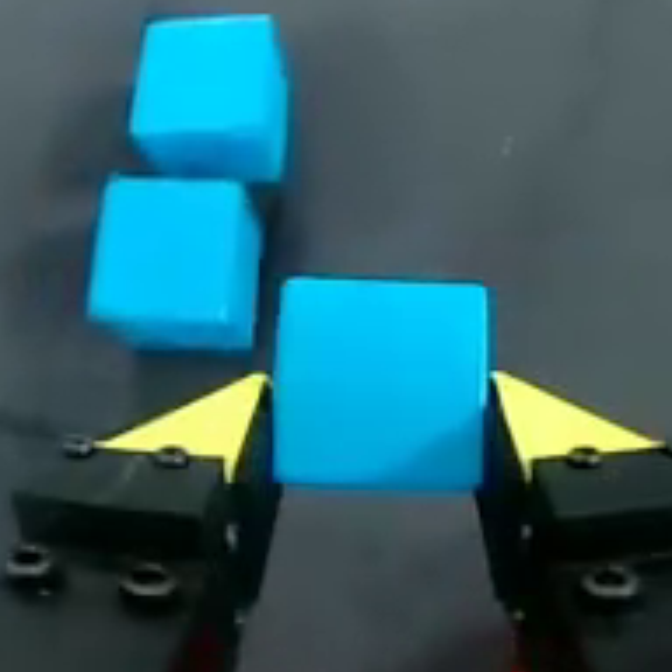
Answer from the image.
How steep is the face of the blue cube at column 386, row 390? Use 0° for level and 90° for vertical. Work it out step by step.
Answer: Normal (right, down, forward): x=-0.05, y=-0.14, z=-0.99
Up: x=-0.08, y=-0.19, z=-0.98
Result: 3 deg
